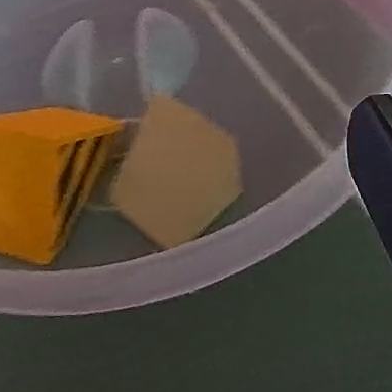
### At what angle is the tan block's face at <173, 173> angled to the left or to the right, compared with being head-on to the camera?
36° to the left.

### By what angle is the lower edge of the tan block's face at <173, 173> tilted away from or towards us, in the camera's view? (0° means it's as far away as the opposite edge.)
4° away from us.

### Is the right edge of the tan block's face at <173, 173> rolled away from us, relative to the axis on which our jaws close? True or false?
False.

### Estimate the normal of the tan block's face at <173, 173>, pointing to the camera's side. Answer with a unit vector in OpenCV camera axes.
(-0.55, 0.09, -0.83)

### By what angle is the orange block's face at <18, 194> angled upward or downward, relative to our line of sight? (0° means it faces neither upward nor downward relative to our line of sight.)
15° downward.

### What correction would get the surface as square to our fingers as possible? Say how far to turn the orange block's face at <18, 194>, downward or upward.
Turn it 24° downward.

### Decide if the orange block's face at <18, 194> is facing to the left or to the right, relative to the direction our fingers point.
To the left.

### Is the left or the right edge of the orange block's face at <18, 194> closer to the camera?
The right edge.

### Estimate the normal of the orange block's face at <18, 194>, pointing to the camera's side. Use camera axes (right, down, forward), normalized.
(-0.35, 0.24, -0.91)

